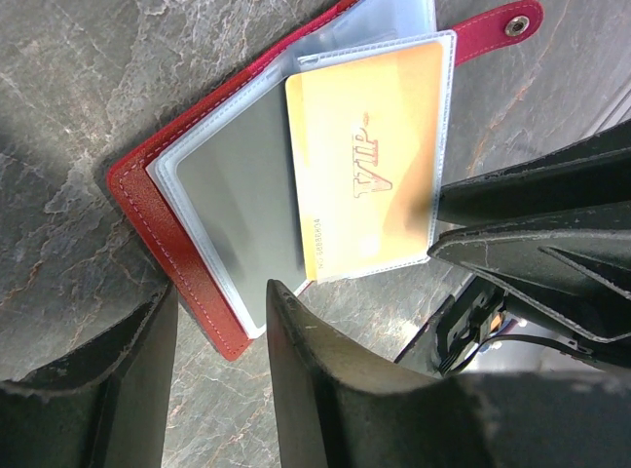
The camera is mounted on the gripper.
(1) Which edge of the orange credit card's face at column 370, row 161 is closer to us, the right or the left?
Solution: the left edge
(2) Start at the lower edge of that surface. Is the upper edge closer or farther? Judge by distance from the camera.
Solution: closer
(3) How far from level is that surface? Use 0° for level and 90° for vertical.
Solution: 28°
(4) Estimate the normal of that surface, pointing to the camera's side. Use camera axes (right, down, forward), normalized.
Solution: (0.33, 0.50, -0.80)
